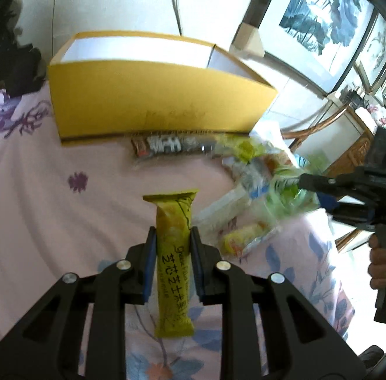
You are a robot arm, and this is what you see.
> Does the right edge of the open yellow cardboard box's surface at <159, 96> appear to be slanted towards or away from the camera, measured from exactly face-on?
Away.
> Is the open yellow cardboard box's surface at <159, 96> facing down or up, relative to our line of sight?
Down.
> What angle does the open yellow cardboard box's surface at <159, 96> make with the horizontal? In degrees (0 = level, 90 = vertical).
90 degrees.
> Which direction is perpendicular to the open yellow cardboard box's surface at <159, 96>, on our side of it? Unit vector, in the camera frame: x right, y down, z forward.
(0.33, 0.85, -0.41)
